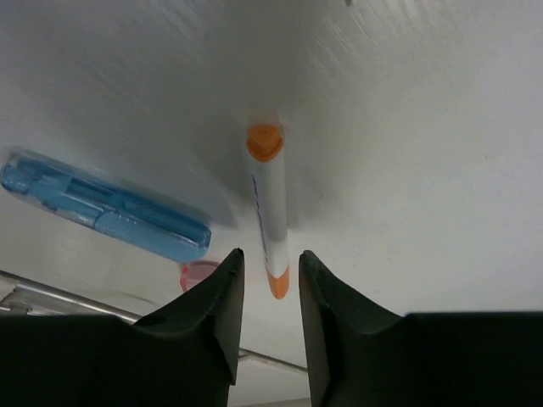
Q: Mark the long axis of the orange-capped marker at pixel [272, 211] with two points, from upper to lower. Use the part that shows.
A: [263, 124] and [280, 298]
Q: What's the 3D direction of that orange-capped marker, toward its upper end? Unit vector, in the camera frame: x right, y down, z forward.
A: x=-0.06, y=-0.63, z=-0.78
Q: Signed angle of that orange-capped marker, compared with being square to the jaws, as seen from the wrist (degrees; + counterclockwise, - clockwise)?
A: 3
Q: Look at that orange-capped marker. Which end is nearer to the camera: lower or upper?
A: upper
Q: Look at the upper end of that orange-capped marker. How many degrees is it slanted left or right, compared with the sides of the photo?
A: left by 6°
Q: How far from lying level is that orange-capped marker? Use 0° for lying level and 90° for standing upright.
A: 0°
